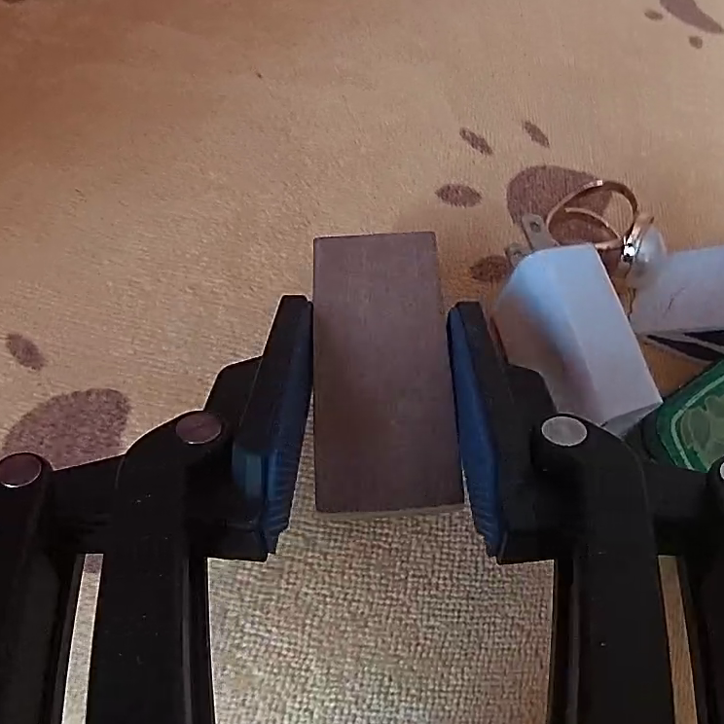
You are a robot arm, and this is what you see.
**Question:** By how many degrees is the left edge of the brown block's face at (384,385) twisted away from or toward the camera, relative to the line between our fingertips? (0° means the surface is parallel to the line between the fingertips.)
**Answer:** 5 degrees away

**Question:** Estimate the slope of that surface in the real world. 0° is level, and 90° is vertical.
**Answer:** 15 degrees

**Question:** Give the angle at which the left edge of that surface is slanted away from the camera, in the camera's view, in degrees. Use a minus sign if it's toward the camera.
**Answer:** 3

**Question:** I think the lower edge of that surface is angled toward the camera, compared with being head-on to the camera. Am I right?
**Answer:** yes

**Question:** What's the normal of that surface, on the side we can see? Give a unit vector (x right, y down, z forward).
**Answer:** x=-0.09, y=-0.28, z=-0.96

